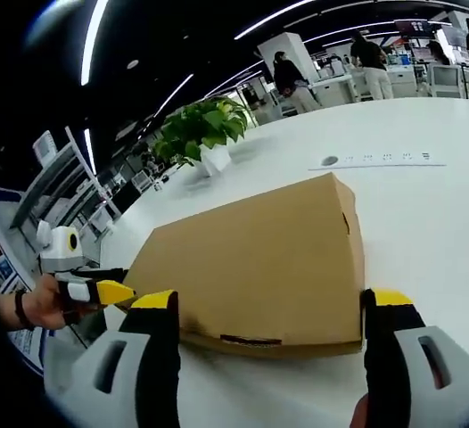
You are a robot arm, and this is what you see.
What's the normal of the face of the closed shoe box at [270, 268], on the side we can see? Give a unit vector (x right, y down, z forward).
[-0.51, -0.72, -0.47]
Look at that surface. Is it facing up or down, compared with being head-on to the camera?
Up.
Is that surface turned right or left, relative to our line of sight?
Left.
